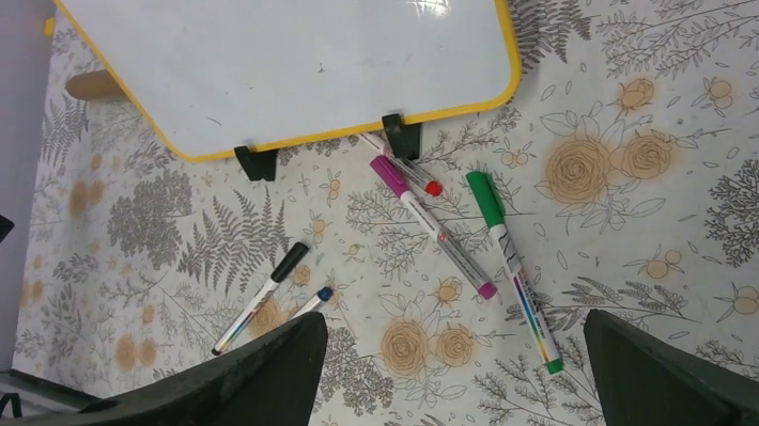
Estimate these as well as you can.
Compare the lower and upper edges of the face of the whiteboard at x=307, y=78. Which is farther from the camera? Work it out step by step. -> Normal (right, down, forward): [-0.38, 0.69, -0.61]
Result: lower
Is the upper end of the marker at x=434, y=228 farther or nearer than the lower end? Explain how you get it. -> Ends: upper x=374, y=159; lower x=492, y=296
Axis, lower to upper (right, down, forward): [-0.54, -0.67, 0.50]
Result: farther
